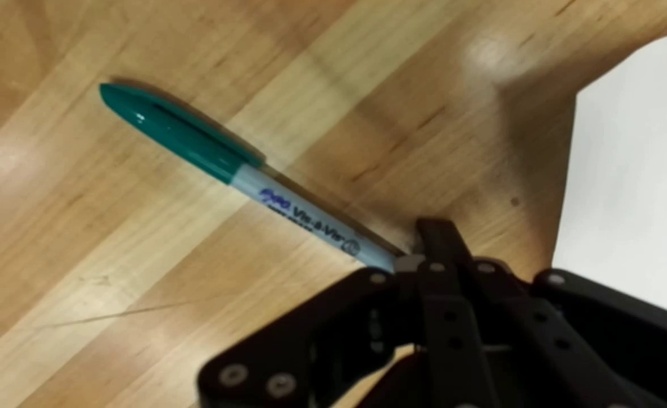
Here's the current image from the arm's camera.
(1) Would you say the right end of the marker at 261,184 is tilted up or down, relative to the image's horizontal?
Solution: Down.
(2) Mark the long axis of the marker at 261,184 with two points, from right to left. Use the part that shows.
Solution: 392,271 and 103,81
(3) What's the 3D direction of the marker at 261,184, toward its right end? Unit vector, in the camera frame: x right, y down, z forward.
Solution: [0.81, 0.55, 0.21]
